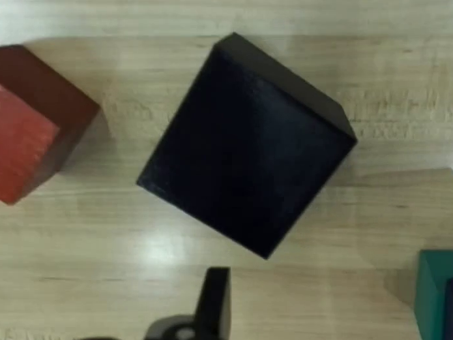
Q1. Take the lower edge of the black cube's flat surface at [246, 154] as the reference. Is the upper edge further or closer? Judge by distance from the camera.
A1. closer

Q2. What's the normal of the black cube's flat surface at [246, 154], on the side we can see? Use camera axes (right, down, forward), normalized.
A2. x=-0.13, y=0.30, z=-0.94

